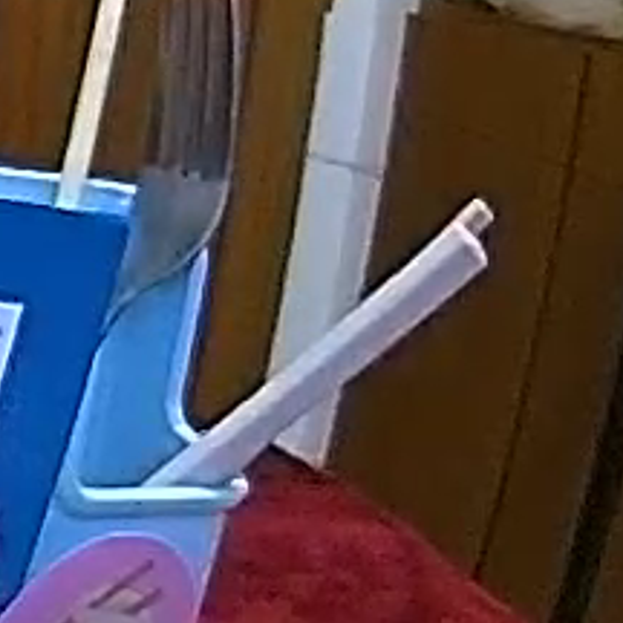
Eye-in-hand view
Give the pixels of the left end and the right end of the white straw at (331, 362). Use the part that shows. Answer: (159, 501) and (497, 218)
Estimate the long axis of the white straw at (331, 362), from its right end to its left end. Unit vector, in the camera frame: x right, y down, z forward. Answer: x=-0.77, y=0.61, z=0.19
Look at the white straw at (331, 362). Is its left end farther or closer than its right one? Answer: Farther
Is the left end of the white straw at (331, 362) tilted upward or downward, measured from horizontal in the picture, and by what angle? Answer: Downward by 40 degrees
